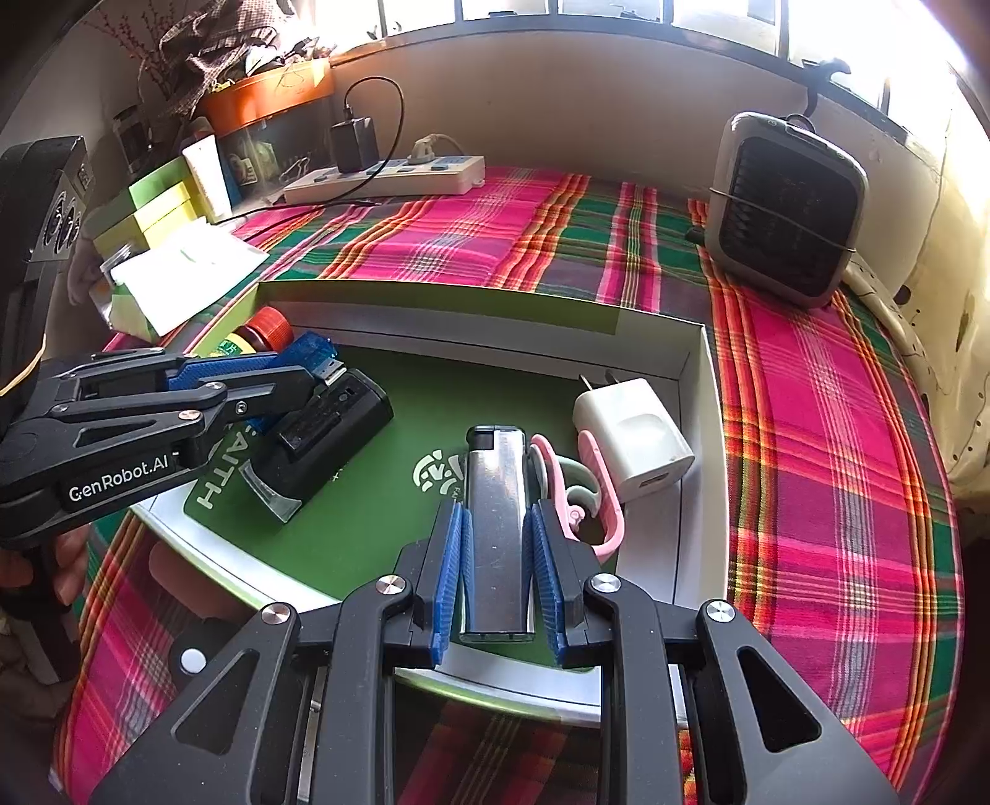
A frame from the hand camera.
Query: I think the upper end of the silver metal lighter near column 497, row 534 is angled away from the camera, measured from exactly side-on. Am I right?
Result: yep
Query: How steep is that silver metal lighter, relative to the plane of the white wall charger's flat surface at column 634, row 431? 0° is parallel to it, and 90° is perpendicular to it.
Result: 0°
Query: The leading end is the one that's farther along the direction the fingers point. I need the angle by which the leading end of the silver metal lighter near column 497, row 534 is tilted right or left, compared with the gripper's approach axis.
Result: 2° left
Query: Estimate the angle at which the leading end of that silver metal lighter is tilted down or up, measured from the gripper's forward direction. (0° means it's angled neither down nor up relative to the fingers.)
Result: 37° up
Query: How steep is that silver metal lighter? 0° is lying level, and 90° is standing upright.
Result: 0°
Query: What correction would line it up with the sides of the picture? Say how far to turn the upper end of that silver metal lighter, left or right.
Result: turn it 2° right
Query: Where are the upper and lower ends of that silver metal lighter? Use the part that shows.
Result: column 493, row 424 and column 501, row 642
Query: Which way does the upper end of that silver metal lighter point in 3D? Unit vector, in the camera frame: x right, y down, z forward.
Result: (-0.03, -0.76, 0.65)
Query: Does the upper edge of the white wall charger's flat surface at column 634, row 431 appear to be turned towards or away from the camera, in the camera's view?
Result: away from the camera
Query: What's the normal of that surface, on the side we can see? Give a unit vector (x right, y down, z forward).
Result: (-0.06, -0.64, -0.77)
